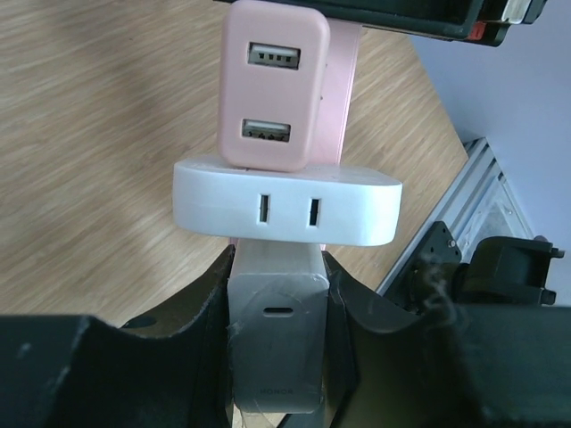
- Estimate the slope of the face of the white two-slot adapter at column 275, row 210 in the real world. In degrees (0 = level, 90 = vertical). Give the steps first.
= Normal (right, down, forward): (0.01, 0.21, -0.98)
Up: (0.55, -0.12, -0.83)
Result: 38 degrees
